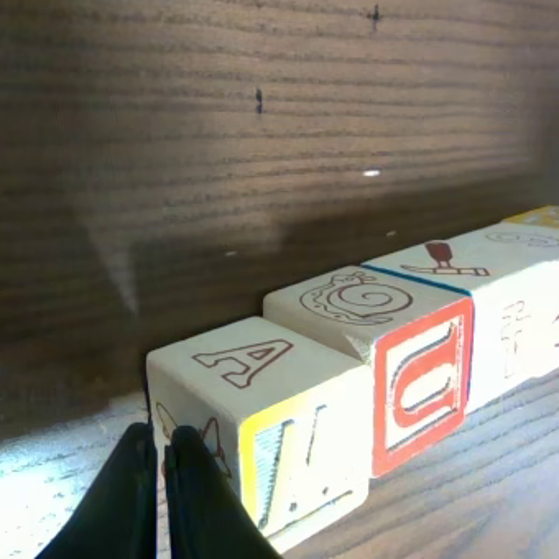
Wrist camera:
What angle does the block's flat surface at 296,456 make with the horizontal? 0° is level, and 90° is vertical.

2 deg

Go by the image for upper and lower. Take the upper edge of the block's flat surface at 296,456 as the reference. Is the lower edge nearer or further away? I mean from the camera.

further away

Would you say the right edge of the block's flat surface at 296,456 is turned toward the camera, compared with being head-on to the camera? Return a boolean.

false

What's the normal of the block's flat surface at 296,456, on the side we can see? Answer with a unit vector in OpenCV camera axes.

[0.63, 0.19, -0.76]

